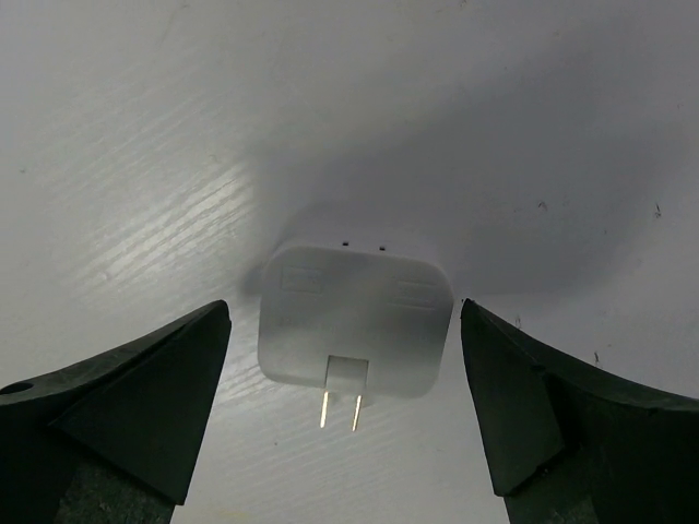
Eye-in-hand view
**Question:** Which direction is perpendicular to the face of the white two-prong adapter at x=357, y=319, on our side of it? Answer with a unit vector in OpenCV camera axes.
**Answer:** [-0.04, 0.29, -0.96]

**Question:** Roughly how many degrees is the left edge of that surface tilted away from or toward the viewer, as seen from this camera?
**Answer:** Away from the viewer by 1 degree.

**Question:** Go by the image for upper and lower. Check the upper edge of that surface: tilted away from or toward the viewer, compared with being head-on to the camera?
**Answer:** Toward the viewer.

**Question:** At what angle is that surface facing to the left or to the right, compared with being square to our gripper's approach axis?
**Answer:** 0 degrees.

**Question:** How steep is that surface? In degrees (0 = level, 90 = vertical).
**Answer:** 1 degree.

